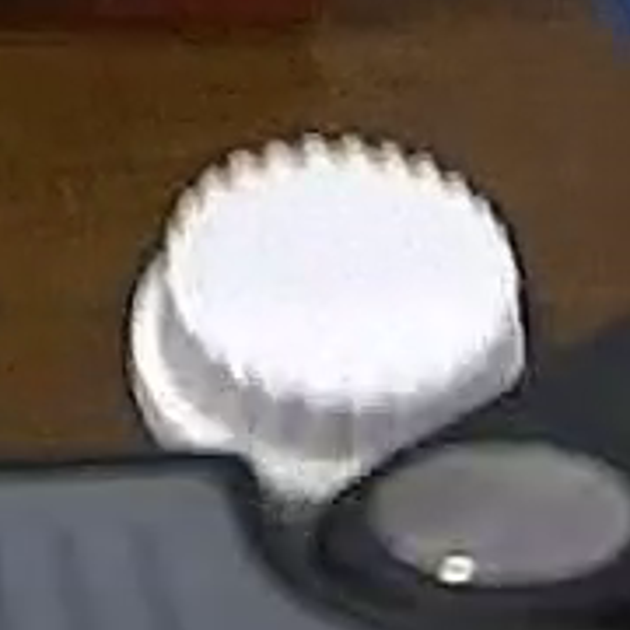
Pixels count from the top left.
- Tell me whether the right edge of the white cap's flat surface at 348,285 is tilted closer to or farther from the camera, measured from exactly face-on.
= farther from the camera
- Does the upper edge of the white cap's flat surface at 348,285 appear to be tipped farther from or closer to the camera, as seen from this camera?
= farther from the camera
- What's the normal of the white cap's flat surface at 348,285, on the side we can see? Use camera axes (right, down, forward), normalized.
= (0.10, -0.67, -0.74)
